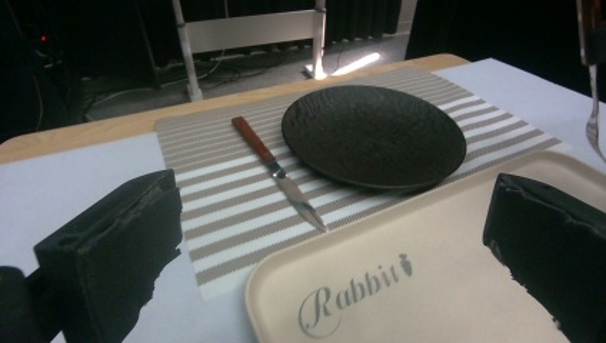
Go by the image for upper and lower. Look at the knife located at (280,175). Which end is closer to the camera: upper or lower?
the lower end
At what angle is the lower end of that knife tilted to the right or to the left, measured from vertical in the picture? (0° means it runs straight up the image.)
37 deg to the right
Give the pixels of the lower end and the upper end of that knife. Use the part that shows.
(323,234) and (235,116)
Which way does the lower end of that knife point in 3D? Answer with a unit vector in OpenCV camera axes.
x=0.51, y=0.61, z=-0.60
